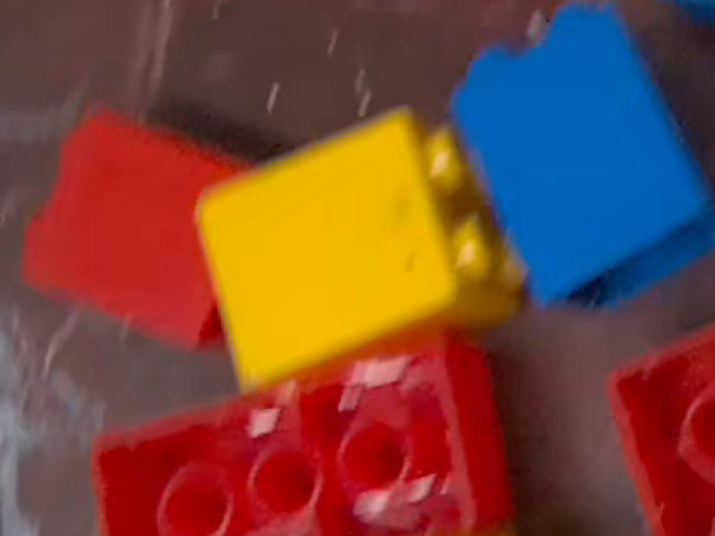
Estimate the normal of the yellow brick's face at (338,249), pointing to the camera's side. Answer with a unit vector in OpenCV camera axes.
x=-0.46, y=-0.10, z=-0.88
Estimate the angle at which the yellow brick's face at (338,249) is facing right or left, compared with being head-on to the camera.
Left by 28°
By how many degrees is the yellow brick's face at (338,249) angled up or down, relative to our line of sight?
Up by 7°
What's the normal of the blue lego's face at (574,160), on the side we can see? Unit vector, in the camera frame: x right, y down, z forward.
x=-0.46, y=-0.12, z=-0.88
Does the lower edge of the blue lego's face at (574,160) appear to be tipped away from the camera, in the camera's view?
Nope
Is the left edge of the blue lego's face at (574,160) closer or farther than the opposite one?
Farther
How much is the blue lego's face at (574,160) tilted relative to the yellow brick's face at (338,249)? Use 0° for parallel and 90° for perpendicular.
1°
